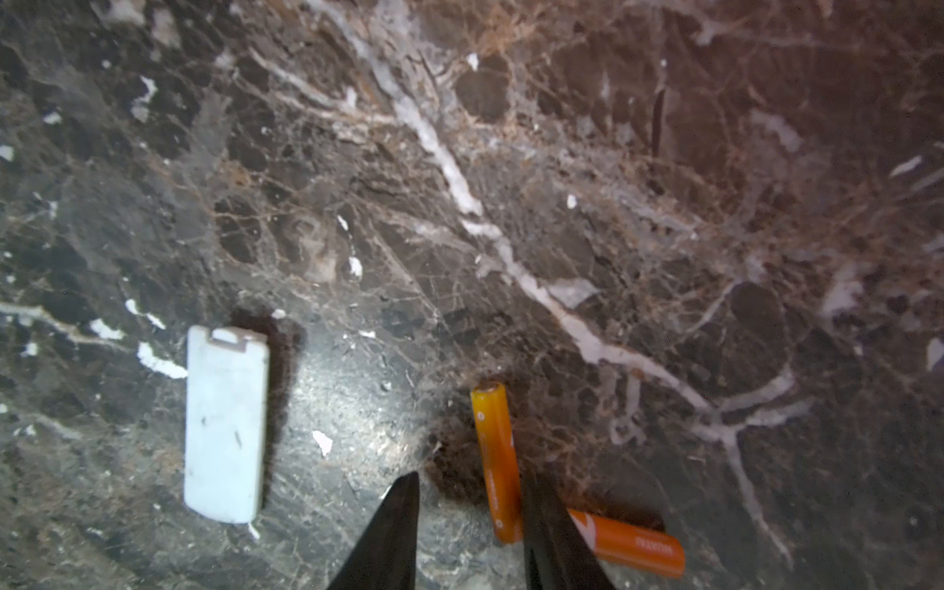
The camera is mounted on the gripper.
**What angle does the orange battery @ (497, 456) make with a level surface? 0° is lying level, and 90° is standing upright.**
0°

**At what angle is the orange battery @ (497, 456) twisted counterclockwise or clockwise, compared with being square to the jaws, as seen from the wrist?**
9° counterclockwise

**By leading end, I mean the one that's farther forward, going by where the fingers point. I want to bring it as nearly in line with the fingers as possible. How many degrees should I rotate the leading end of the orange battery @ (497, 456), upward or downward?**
turn it 68° downward

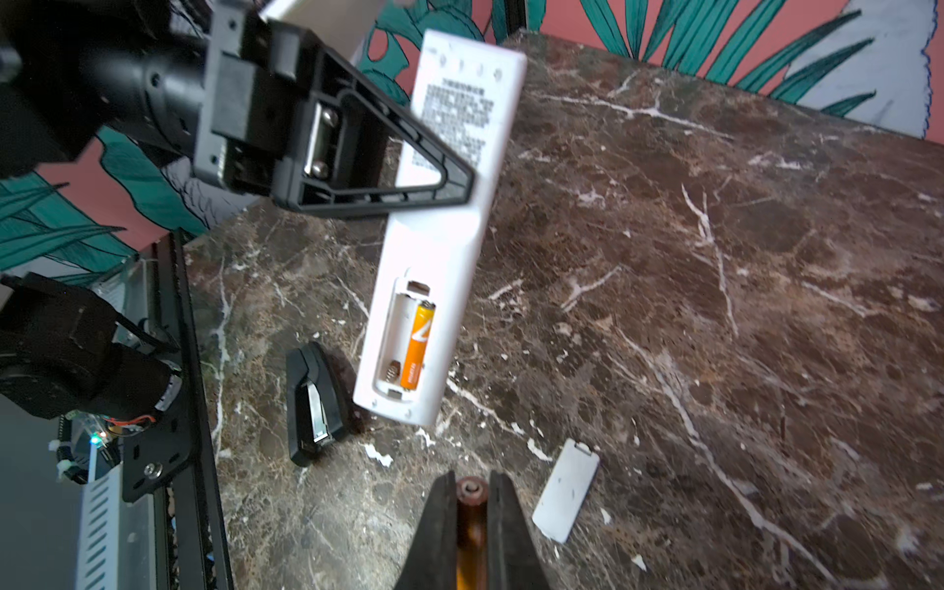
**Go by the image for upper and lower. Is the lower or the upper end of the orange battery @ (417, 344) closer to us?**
the upper end

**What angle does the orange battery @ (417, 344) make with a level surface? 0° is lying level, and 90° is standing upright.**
37°

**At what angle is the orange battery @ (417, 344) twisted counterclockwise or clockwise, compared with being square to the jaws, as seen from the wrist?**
15° clockwise

